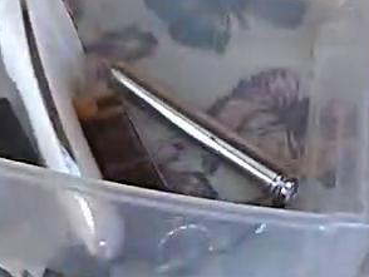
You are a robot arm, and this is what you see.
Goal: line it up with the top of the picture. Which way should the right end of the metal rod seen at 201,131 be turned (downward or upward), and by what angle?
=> turn it 33° upward
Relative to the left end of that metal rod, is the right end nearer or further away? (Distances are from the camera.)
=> nearer
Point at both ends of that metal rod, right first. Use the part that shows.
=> 297,192 and 105,65
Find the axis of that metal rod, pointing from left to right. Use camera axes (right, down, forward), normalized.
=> [0.80, 0.57, -0.20]
